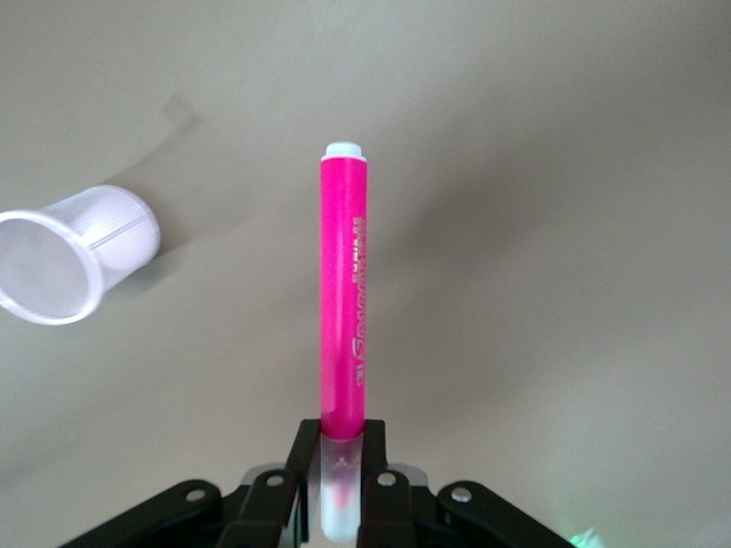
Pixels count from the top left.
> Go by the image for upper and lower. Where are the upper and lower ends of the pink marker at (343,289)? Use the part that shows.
(343,143) and (344,439)
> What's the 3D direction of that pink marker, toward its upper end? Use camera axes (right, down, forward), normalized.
[0.00, -0.99, -0.13]
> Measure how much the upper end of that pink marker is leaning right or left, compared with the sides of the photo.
0°
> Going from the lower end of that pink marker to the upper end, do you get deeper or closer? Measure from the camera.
Closer
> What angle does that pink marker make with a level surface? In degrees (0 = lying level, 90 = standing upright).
17°
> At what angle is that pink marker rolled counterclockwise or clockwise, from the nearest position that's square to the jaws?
Clockwise by 1°
